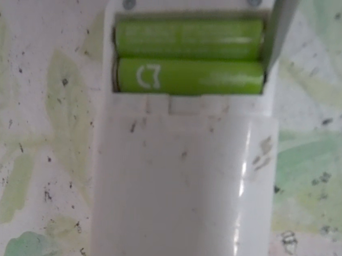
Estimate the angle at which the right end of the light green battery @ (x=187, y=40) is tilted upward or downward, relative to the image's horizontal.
0 deg

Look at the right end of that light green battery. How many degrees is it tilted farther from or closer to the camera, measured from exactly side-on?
7 deg closer

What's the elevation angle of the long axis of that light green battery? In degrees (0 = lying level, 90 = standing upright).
18 deg

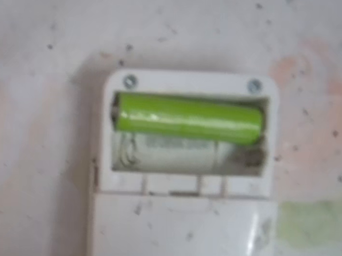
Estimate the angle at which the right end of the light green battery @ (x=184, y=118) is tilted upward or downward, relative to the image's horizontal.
7 deg down

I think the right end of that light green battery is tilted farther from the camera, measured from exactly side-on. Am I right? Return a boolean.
true

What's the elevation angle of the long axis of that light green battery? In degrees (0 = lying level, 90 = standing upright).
0 deg

